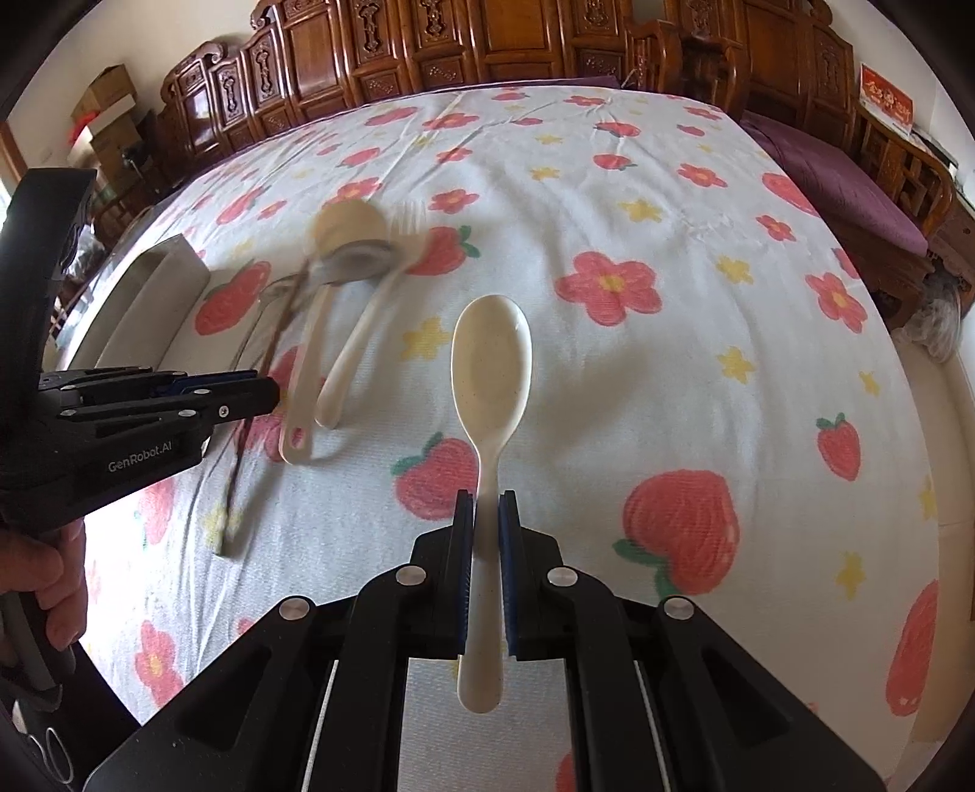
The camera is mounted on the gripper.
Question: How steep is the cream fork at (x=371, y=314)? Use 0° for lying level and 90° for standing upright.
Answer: 1°.

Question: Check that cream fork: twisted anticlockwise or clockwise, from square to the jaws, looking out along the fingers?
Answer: Clockwise.

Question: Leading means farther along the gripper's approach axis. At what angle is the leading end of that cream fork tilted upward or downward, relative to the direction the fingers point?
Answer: Up by 48°.

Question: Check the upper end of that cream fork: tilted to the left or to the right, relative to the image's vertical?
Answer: Right.

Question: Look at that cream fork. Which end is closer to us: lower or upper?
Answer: Lower.

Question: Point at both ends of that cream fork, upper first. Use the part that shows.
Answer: (x=432, y=209) and (x=319, y=425)

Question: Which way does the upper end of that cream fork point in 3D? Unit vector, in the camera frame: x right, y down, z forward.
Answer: x=0.22, y=-0.85, z=0.48

